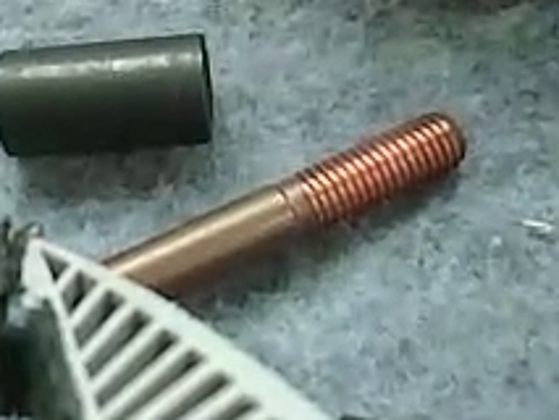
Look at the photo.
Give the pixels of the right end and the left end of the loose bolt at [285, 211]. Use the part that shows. [462, 134] and [115, 284]
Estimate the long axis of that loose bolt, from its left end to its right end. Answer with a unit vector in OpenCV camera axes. (0.89, -0.39, 0.25)
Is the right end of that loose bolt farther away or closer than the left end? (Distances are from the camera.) Farther away.
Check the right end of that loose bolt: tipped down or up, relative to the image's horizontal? Up.
